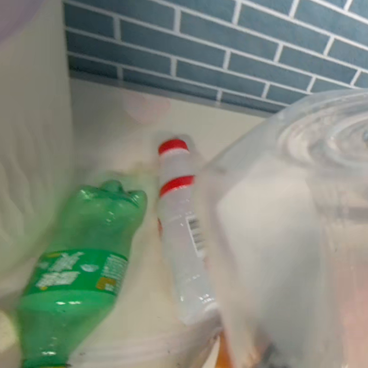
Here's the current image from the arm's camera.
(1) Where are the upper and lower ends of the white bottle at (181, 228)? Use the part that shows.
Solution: (168, 139) and (195, 323)
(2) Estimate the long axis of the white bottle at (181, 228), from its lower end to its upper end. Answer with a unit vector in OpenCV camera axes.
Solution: [-0.16, -0.80, 0.59]
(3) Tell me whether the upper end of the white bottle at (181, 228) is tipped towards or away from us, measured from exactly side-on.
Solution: Away from us
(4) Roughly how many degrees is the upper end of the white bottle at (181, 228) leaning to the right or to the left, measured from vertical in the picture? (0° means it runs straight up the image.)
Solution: To the left by 9°
